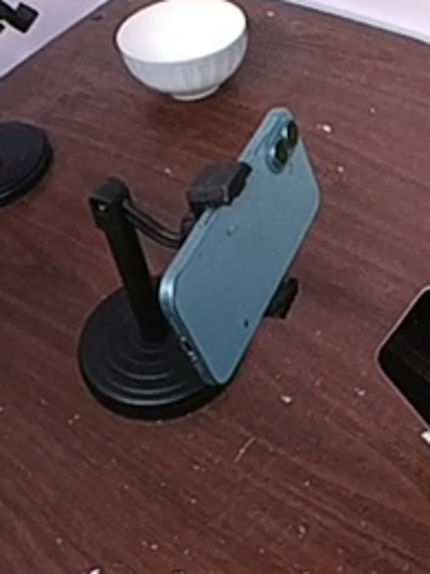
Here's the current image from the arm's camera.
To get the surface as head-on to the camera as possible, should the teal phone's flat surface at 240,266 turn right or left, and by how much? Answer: Turn it left by 59°
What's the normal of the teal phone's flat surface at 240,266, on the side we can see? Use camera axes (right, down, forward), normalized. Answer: (0.84, 0.08, -0.53)
